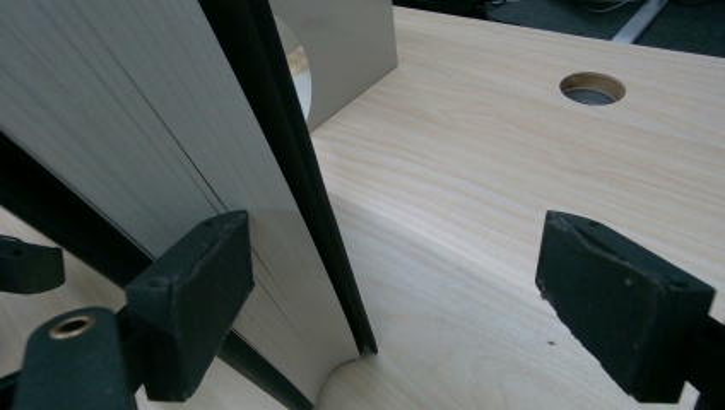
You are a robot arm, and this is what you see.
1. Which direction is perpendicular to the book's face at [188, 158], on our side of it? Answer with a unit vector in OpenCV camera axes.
[0.58, 0.45, -0.68]
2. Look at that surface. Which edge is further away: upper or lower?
Lower.
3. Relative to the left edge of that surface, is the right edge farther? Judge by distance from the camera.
Yep.
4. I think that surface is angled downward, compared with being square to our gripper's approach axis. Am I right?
Yep.
